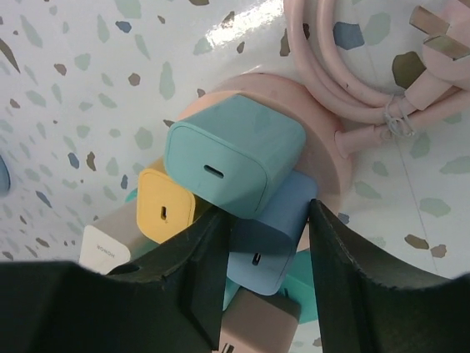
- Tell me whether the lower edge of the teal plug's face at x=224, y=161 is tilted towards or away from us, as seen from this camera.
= away from us
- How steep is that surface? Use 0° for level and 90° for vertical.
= 8°
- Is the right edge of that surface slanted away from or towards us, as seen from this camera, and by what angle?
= 27° towards us
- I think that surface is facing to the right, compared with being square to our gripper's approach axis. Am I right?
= no
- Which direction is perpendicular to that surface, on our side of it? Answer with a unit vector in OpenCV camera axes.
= x=-0.39, y=0.42, z=-0.82
